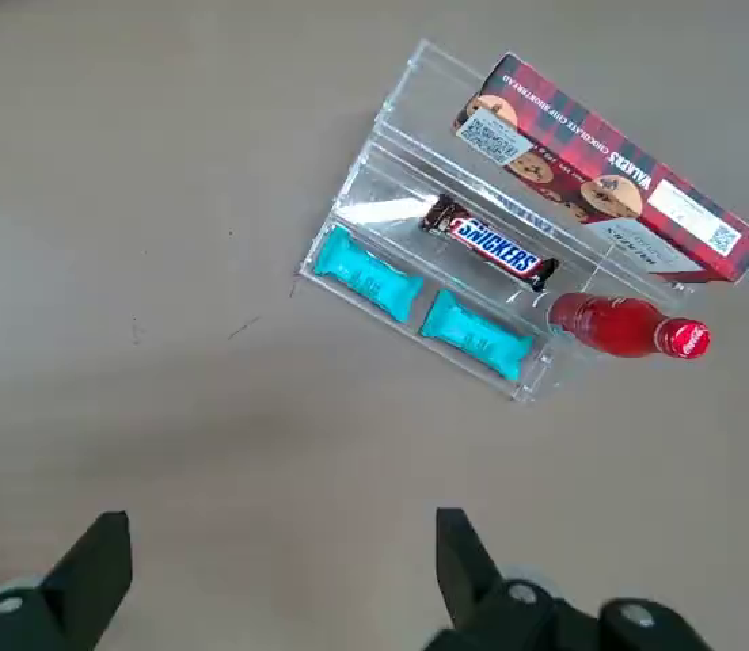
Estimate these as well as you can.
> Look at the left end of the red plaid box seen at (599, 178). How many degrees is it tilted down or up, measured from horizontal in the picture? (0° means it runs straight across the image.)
36° up
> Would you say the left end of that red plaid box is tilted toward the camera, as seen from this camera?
yes
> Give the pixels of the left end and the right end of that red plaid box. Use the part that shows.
(477, 88) and (737, 279)
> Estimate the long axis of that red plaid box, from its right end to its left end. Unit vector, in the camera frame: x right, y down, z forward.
[-0.81, -0.58, -0.12]
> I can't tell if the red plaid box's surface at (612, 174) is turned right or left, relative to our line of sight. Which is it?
right
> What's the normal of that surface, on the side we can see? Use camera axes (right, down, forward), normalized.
[0.09, 0.07, -0.99]
